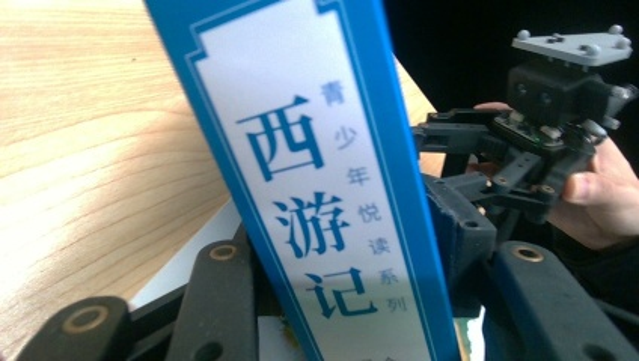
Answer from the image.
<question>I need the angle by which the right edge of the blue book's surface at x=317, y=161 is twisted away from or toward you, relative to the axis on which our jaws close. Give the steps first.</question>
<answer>Normal (right, down, forward): [-0.07, 0.41, -0.91]
Line between the fingertips: [1.00, 0.00, 0.00]
Result: Toward me by 4°.</answer>
